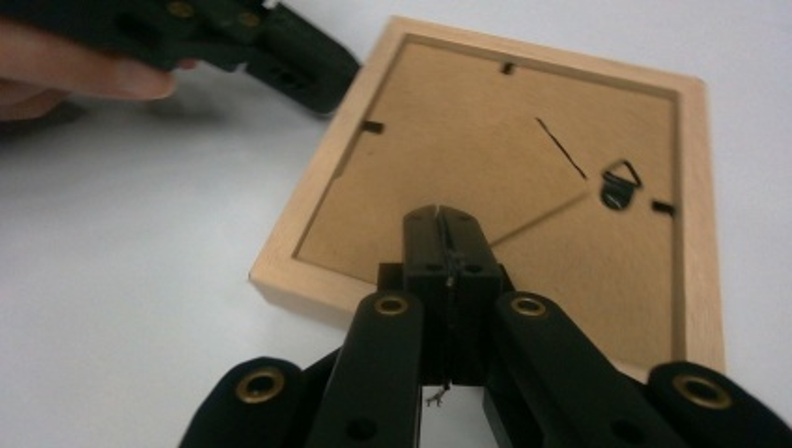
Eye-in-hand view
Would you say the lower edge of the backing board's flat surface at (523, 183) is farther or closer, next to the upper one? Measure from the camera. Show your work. Normal (right, down, forward): [0.02, -0.49, -0.87]
Result: closer
